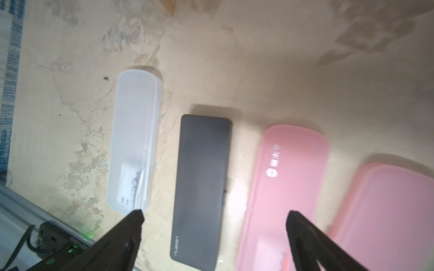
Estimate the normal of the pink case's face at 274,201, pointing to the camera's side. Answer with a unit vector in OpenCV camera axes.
x=-0.23, y=0.07, z=-0.97
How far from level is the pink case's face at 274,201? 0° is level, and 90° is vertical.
2 degrees
